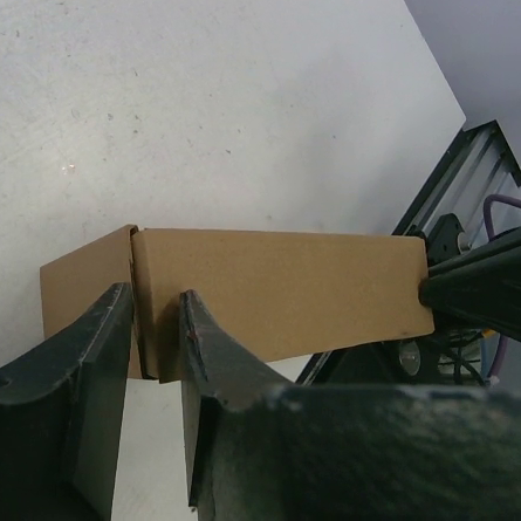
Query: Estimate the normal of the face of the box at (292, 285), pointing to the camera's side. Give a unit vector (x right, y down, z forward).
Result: x=0.69, y=-0.18, z=-0.70
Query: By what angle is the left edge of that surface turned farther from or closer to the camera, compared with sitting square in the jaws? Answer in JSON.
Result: {"direction": "closer", "degrees": 34}
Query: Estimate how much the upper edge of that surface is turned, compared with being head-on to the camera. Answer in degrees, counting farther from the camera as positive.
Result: 12
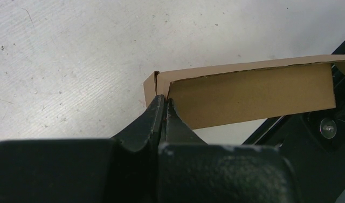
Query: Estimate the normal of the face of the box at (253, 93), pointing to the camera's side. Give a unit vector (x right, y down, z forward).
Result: x=0.19, y=0.09, z=-0.98
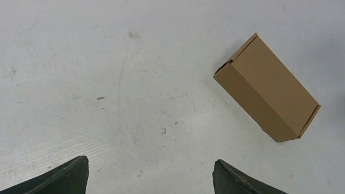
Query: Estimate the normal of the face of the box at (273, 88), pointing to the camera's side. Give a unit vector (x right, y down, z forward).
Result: x=0.35, y=-0.33, z=-0.87
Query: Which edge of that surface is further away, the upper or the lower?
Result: upper
